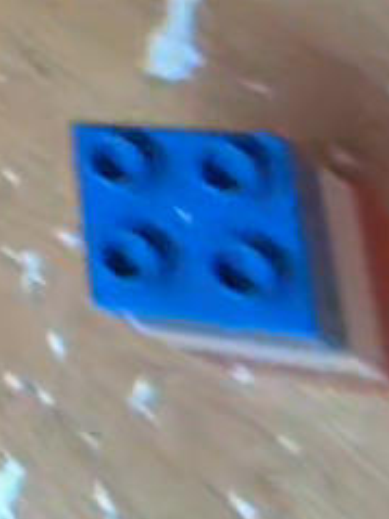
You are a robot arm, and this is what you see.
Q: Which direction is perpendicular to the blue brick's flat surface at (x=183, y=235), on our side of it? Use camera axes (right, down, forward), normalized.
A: [-0.24, -0.11, -0.96]
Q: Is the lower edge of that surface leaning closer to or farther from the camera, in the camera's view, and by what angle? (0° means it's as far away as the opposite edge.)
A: 7 deg closer
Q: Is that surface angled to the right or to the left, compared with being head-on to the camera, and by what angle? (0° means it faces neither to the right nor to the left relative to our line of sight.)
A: 14 deg left
